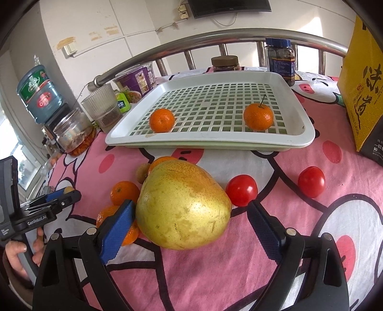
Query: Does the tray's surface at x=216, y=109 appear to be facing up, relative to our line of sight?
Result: yes
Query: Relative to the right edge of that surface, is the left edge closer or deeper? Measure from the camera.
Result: deeper
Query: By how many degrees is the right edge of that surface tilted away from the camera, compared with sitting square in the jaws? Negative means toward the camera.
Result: -16
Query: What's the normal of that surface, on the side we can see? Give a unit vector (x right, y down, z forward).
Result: [-0.26, -0.67, -0.69]
